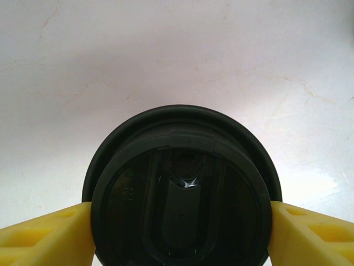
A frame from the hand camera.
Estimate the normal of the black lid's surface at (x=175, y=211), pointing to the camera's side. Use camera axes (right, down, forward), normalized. [0.01, 0.12, -0.99]
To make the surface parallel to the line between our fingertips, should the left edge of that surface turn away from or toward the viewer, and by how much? Turn it 1 deg away from the viewer
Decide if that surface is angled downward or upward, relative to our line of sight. Downward
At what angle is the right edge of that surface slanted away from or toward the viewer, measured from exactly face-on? 0 deg
